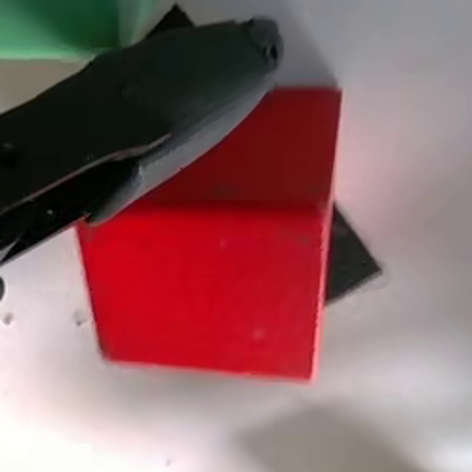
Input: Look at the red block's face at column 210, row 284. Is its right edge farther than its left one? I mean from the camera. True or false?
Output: False
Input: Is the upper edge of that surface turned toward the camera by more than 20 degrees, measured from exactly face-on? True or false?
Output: True
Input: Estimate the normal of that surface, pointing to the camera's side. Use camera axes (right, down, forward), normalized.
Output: (-0.13, 0.55, -0.82)
